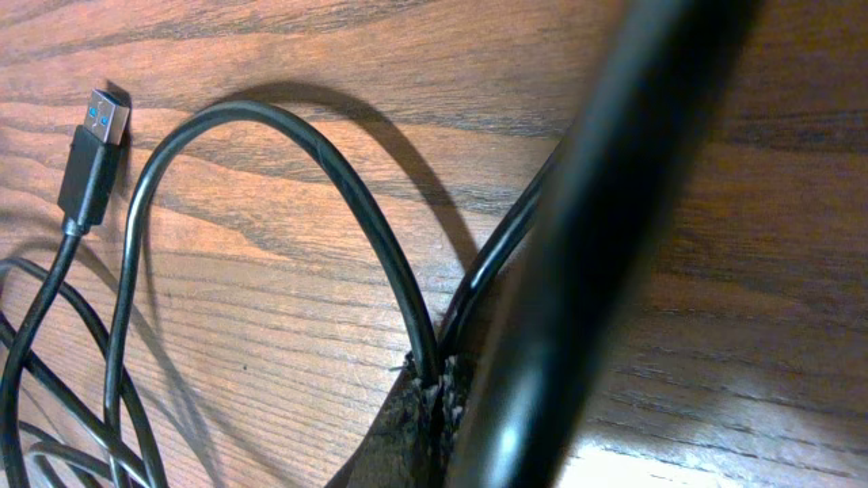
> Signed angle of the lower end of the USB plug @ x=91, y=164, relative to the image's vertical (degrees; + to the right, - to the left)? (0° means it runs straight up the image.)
-13
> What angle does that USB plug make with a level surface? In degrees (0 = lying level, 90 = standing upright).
6 degrees.
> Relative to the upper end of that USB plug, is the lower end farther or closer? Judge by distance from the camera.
Farther.
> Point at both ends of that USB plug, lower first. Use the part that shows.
x=75, y=234 and x=107, y=93
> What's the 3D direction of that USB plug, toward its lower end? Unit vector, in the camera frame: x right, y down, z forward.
x=-0.50, y=0.77, z=0.40
